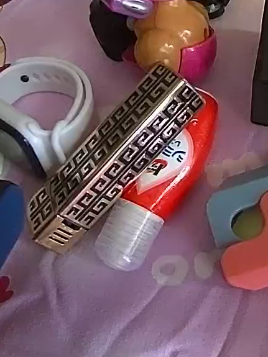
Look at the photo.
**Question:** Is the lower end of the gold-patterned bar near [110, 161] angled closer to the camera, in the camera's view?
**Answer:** Nope.

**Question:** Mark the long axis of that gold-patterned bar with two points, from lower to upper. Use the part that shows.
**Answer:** [33, 239] and [186, 81]

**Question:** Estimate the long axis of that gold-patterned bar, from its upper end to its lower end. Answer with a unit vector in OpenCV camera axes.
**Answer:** [-0.68, 0.70, 0.19]

